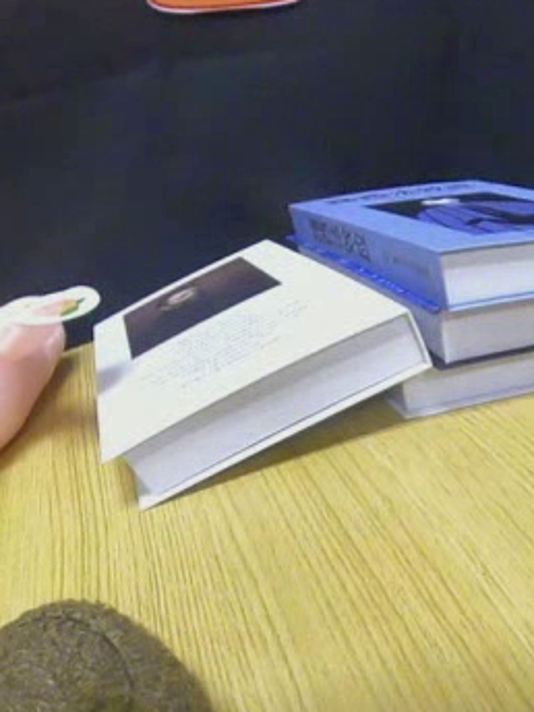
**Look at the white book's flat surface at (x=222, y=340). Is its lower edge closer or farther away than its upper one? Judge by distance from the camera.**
Closer.

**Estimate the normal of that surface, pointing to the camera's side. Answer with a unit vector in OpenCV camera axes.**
x=-0.45, y=-0.80, z=-0.40

